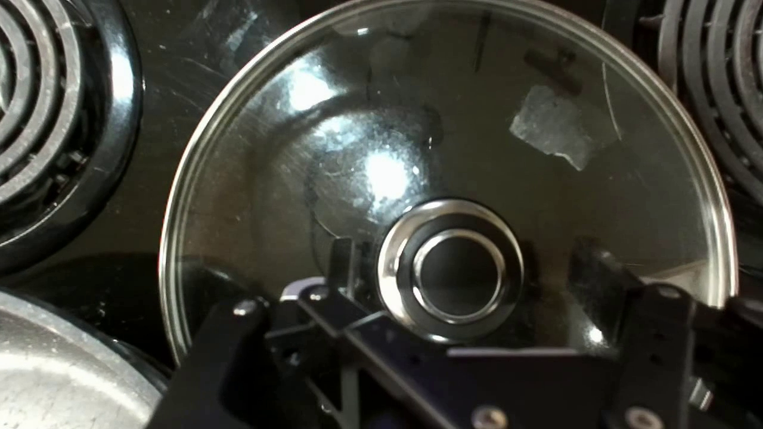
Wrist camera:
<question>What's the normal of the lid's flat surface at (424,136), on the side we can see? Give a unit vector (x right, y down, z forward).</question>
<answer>(-0.01, -0.01, -1.00)</answer>
